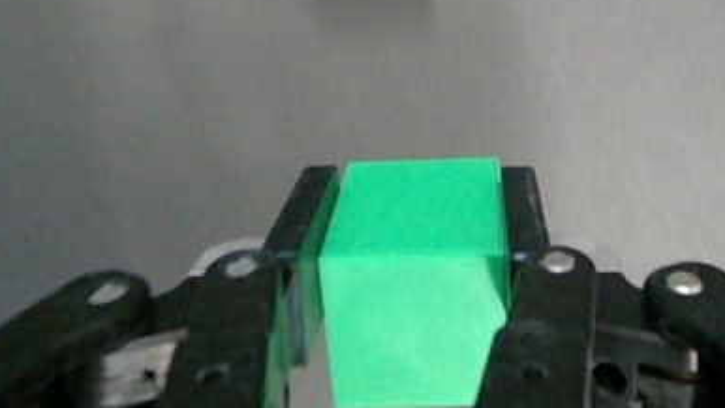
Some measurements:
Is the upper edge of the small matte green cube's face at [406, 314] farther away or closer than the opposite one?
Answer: closer
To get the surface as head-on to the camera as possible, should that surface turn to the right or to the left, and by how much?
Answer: turn it to the right by 6°
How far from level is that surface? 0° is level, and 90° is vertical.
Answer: 7°
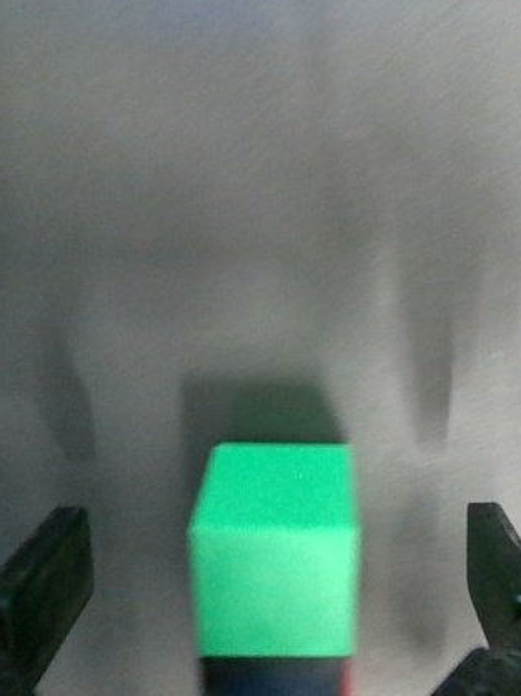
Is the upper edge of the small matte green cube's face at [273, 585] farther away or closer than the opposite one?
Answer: closer
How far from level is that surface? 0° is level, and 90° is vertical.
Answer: 3°
